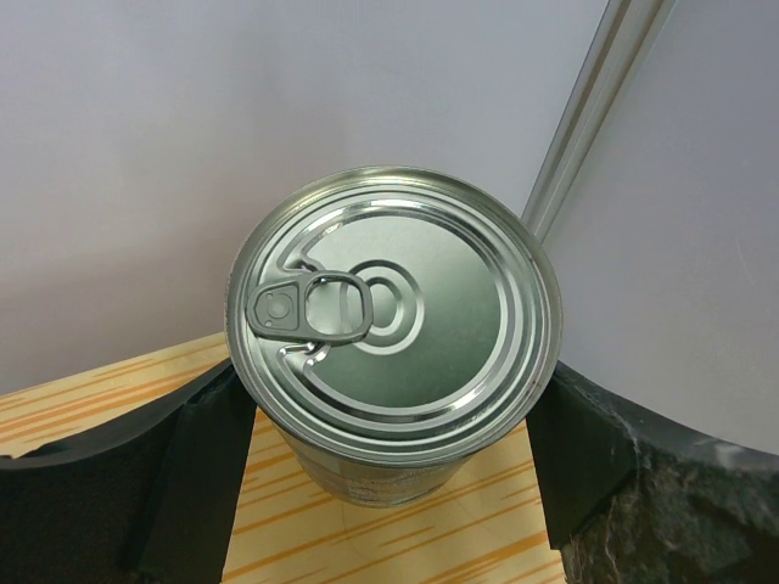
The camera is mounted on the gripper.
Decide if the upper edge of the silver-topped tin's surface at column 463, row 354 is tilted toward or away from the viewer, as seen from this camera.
Away

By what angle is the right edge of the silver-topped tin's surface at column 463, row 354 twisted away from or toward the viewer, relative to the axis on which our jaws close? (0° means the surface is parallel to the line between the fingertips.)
3° away

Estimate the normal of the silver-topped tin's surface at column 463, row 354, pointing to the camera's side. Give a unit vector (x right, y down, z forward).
x=0.04, y=-0.34, z=-0.94

